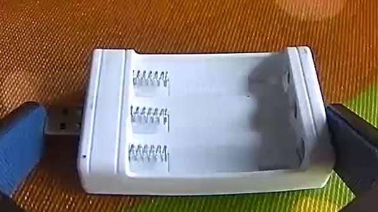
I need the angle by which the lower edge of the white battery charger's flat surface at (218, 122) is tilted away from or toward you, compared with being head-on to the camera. 29° toward me
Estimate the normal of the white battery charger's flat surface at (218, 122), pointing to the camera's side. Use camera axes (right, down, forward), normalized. [-0.01, -0.51, -0.86]
